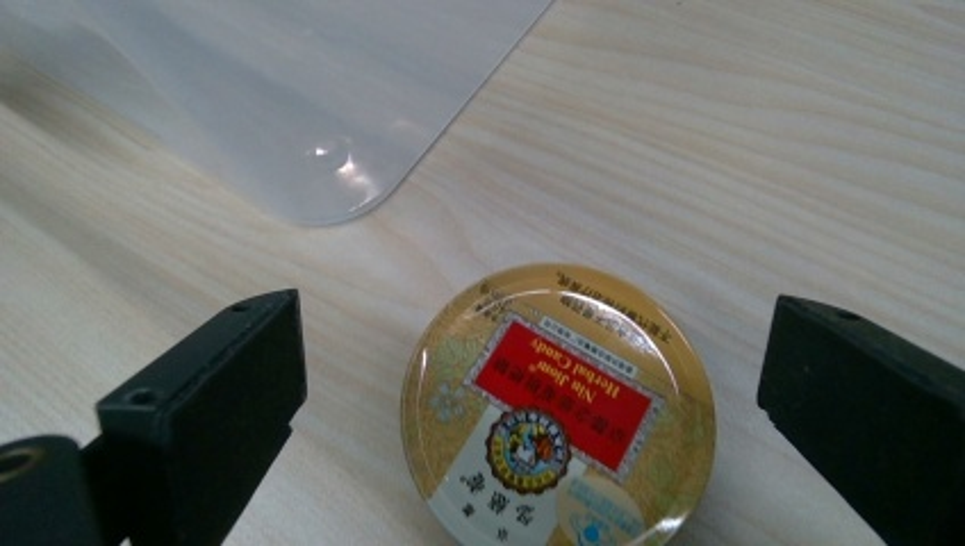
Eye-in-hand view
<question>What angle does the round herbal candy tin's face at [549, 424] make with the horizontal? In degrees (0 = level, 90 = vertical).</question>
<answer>0°</answer>
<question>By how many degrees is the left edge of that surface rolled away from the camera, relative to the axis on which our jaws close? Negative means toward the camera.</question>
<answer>4</answer>
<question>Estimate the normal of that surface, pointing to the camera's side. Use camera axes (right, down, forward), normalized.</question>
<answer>(-0.05, -0.41, -0.91)</answer>
